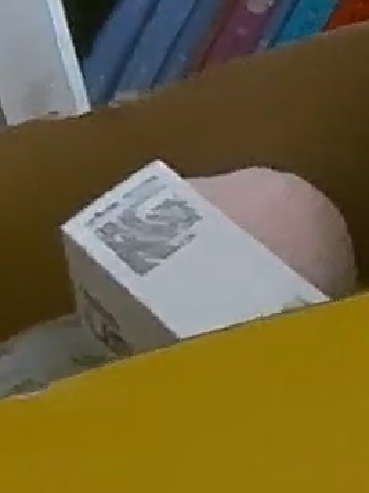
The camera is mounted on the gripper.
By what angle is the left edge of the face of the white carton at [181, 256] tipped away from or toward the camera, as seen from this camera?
away by 5 degrees
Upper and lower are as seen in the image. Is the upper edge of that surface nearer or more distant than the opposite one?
more distant
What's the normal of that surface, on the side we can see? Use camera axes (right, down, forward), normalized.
[-0.07, -0.65, -0.76]
